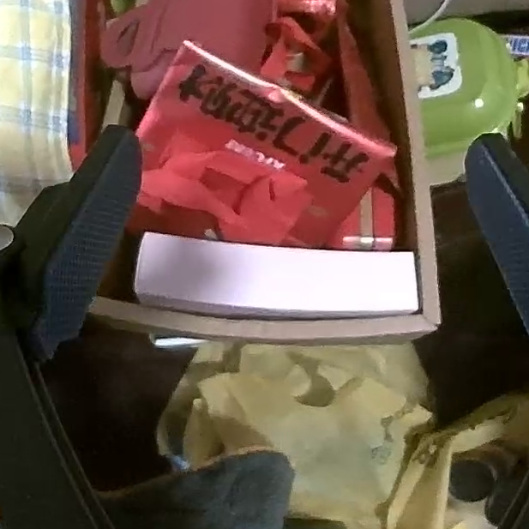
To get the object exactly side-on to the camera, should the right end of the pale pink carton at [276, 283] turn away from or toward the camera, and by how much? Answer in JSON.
{"turn": "toward", "degrees": 9}
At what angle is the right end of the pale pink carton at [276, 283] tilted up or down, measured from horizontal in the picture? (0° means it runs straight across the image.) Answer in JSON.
{"direction": "down", "degrees": 4}
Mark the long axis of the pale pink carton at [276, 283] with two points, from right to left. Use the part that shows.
[419, 285] and [135, 266]
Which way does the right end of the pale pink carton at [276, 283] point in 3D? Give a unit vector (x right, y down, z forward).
x=0.99, y=0.07, z=0.12
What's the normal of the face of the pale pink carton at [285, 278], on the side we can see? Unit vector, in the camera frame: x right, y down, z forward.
x=0.13, y=-0.15, z=-0.98
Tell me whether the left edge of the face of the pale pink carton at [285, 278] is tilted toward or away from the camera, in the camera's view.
toward
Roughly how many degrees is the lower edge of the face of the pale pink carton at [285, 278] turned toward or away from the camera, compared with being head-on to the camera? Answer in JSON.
{"direction": "toward", "degrees": 8}
